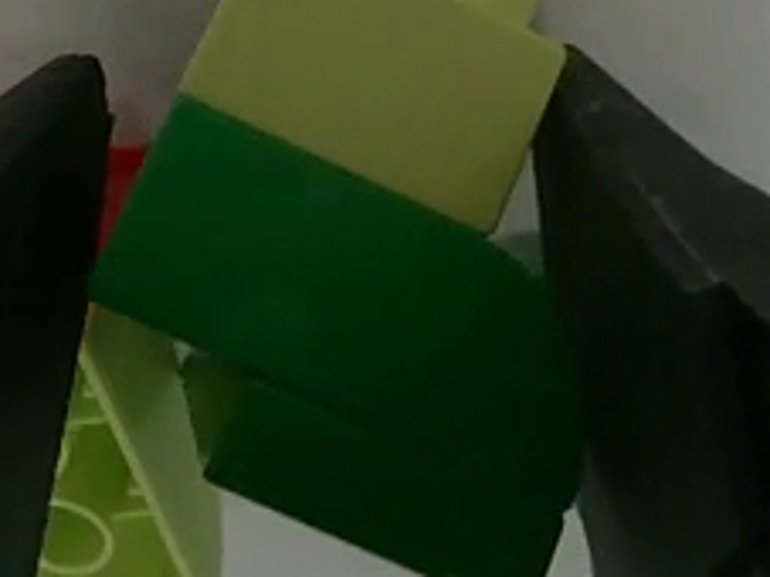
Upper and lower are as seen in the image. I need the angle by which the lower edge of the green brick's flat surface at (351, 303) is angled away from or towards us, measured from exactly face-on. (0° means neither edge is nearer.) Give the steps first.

Normal (right, down, forward): (0.06, 0.11, -0.99)
Result: 7° away from us

